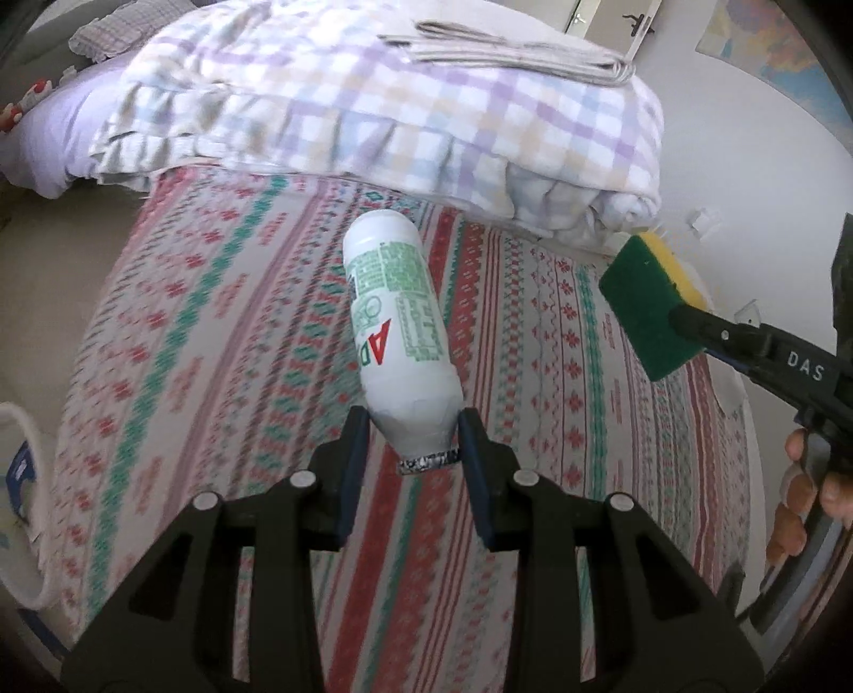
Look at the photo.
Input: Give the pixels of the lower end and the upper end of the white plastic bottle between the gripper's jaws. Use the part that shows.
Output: (427, 470) and (376, 209)
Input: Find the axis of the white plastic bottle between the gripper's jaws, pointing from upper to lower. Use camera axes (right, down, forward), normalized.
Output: x=0.21, y=0.92, z=-0.35
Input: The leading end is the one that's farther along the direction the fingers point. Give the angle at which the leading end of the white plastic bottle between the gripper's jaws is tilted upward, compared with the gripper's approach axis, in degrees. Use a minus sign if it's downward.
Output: 52
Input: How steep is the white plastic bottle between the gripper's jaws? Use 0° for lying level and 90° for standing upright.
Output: 4°
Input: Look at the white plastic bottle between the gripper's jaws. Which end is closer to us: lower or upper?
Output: The lower end
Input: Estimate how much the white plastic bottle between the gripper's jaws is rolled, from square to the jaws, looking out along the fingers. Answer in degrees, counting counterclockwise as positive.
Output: 14
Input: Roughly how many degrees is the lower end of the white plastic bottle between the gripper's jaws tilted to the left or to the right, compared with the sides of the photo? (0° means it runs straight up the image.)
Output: 11° to the right
